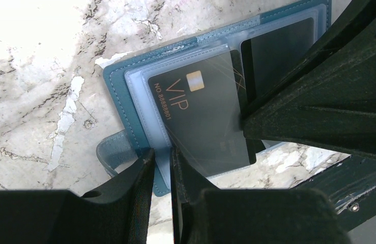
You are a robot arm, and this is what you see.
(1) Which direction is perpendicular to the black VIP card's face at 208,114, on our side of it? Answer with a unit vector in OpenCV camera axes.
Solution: x=0.29, y=0.35, z=-0.89
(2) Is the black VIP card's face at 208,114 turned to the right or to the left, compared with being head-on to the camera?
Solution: Right
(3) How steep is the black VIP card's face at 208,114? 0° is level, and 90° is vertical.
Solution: 4°
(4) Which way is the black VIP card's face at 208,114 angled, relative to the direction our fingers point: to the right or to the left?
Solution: Right
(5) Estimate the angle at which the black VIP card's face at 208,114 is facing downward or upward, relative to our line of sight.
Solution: 20° down
